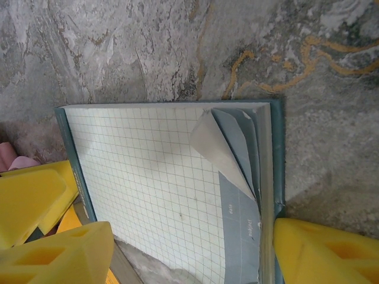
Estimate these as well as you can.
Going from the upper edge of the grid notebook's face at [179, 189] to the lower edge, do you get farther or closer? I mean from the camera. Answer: Farther.
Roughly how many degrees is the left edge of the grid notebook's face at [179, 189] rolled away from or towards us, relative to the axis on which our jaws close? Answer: Away by 37 degrees.
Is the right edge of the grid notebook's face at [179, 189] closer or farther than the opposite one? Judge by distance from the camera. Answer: Closer.
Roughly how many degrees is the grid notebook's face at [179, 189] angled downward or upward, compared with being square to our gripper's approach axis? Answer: Up by 1 degree.
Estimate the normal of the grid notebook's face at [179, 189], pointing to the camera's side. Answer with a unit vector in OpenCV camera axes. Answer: [-0.60, 0.33, -0.73]
